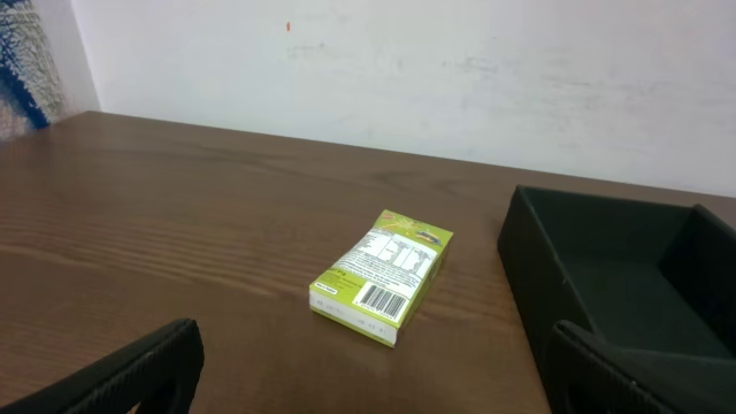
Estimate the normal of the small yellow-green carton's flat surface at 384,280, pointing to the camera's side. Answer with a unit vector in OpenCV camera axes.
x=0.11, y=-0.83, z=-0.55
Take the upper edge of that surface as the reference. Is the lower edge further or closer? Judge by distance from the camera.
closer
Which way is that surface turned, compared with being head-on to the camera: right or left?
right
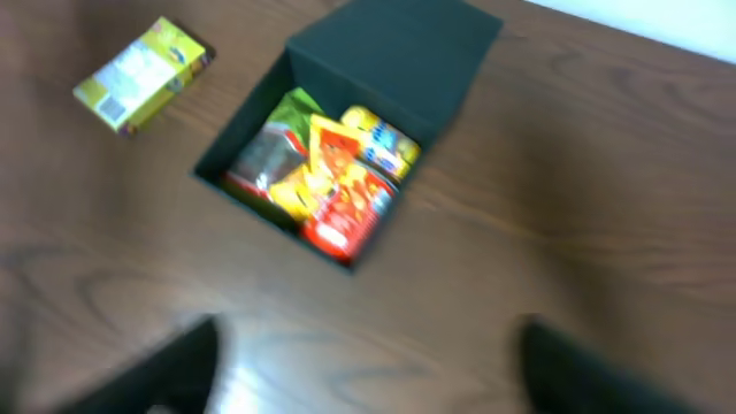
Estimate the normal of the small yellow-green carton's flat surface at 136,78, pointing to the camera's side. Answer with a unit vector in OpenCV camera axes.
x=0.11, y=-0.21, z=-0.97
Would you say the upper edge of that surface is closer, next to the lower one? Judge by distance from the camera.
no
